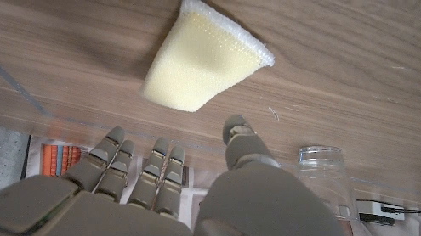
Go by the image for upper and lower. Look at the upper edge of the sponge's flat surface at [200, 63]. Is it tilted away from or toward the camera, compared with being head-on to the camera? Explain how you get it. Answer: Normal (right, down, forward): [-0.13, 0.83, -0.54]
Result: toward the camera
